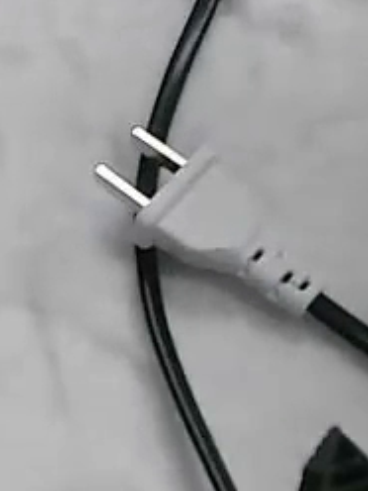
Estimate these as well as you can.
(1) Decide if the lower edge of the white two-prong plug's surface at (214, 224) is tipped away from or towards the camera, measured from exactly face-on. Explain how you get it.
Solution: Normal (right, down, forward): (0.20, -0.12, -0.97)
Result: towards
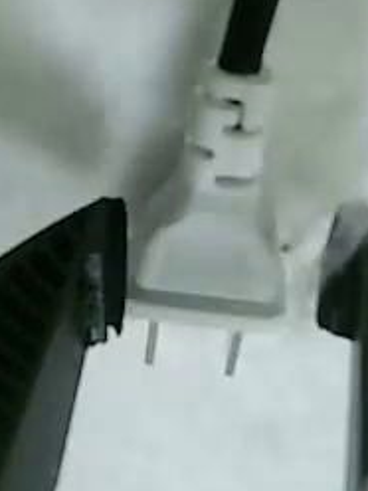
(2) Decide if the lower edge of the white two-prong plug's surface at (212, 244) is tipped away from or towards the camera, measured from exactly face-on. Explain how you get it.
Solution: Normal (right, down, forward): (0.02, 0.64, -0.77)
Result: away
